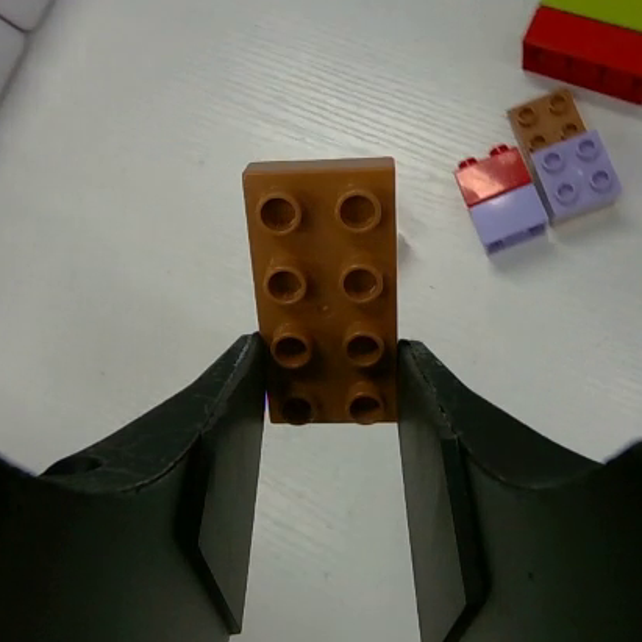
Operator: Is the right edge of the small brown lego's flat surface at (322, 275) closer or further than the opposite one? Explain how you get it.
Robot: Normal (right, down, forward): (-0.15, 0.41, -0.90)
Result: Closer
